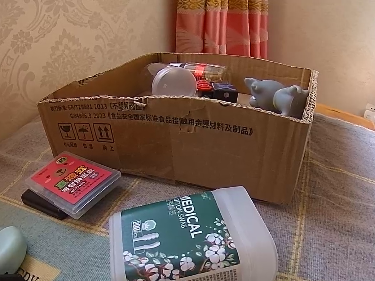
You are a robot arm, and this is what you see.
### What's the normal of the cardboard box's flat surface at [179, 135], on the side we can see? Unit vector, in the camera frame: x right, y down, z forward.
x=-0.39, y=0.44, z=-0.81

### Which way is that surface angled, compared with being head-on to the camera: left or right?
left

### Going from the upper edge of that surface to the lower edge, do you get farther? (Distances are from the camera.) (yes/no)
yes

